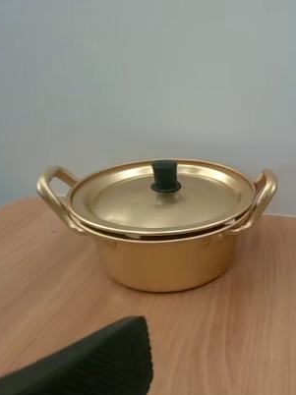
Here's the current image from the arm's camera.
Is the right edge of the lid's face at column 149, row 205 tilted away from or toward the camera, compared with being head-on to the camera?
Toward

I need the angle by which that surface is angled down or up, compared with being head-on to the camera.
65 degrees up

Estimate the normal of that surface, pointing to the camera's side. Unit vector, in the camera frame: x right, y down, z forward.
[-0.09, -0.91, -0.41]

